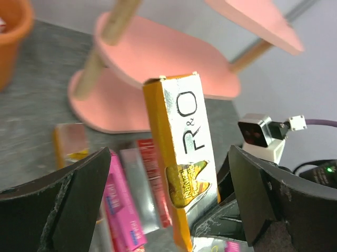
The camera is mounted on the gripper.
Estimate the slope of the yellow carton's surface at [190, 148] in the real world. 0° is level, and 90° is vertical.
35 deg
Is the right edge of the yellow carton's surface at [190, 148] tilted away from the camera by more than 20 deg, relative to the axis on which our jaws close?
Yes
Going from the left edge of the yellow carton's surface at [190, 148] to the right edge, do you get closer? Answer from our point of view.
No
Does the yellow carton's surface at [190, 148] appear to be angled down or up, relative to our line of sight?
Down
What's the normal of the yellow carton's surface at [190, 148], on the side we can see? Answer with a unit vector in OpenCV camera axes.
[0.46, 0.13, -0.88]
